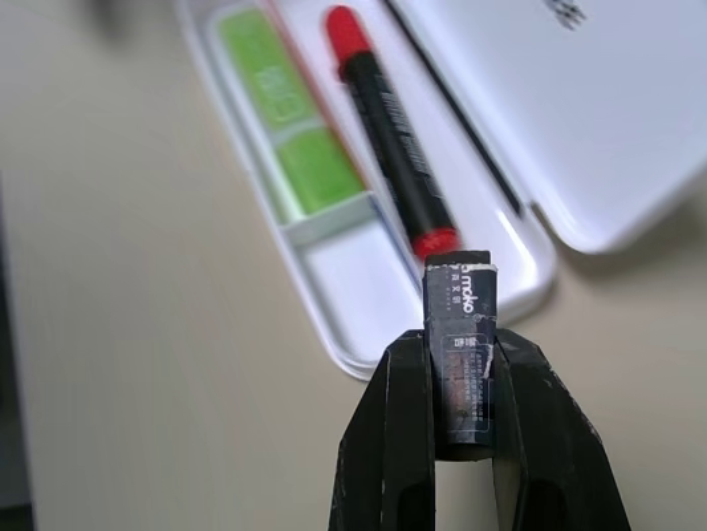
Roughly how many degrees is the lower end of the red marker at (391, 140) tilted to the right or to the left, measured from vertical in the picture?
23° right.
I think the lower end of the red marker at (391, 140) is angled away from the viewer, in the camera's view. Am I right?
No.
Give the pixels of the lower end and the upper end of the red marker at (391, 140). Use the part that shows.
(441, 256) and (335, 7)
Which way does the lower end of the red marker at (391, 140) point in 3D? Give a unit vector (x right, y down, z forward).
(0.31, 0.86, -0.41)
